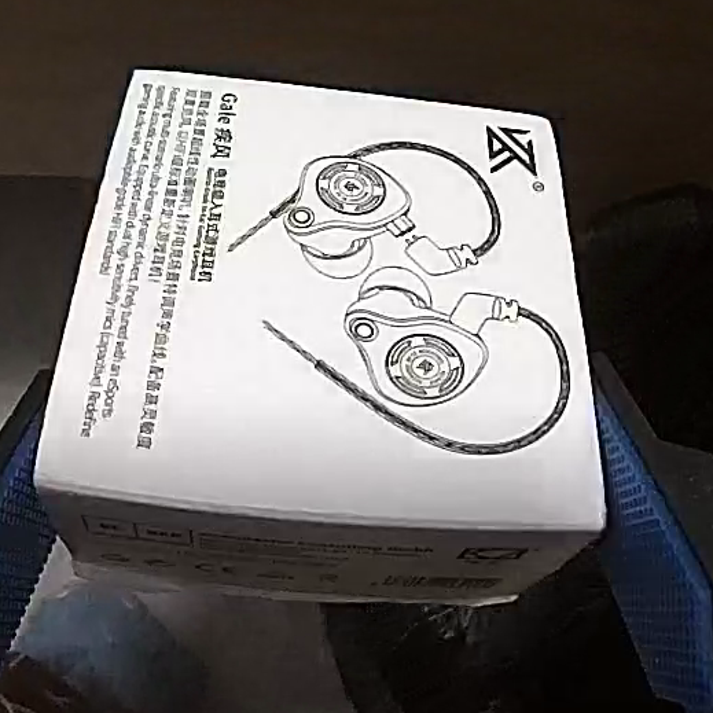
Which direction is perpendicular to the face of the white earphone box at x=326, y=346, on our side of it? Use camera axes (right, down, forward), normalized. [0.15, -0.46, -0.87]
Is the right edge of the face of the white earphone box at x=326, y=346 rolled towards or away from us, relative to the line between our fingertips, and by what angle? 6° away.
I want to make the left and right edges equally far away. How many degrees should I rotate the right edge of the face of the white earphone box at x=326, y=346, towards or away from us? Turn it 8° towards us.
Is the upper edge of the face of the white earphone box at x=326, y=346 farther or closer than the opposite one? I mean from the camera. Farther.
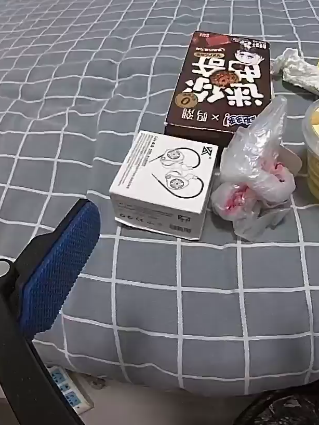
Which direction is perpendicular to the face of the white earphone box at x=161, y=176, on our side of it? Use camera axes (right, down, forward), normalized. [-0.04, -0.55, -0.83]
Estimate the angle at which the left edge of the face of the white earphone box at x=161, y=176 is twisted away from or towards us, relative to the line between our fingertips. 5° towards.
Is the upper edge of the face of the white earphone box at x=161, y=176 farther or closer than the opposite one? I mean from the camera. Farther.
